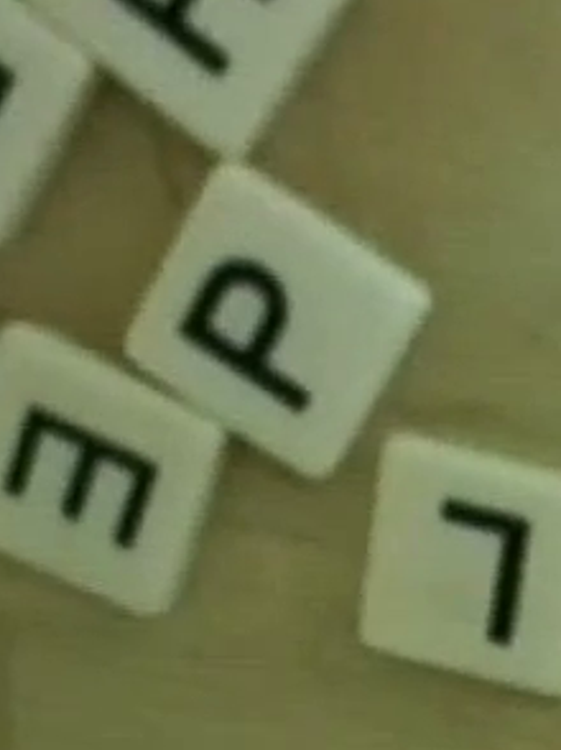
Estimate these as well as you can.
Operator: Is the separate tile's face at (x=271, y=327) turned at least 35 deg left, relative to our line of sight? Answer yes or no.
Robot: No.
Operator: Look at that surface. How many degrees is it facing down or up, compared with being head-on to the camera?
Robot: Down by 5 deg.
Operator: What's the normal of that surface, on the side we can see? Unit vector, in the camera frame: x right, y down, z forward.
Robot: [-0.37, 0.11, -0.92]
